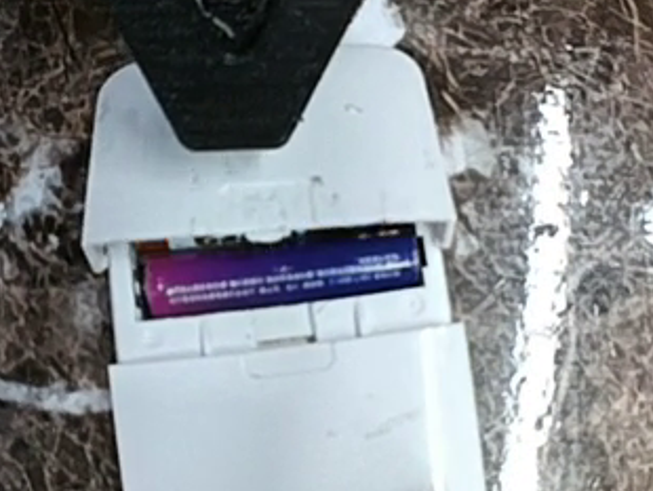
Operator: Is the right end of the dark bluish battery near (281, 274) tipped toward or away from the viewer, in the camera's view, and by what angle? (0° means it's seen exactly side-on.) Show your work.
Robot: Ends: right (421, 258); left (141, 288)
Axis, left to right (right, down, forward): [0.99, -0.11, 0.07]
Result: 0°
